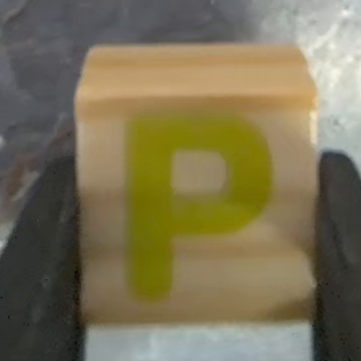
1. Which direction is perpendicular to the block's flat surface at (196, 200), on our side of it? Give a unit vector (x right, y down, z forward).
[0.09, 0.49, -0.87]
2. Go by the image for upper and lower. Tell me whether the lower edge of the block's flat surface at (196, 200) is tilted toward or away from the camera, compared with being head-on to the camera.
away
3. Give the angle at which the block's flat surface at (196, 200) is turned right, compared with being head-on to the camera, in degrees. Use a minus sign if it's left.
8
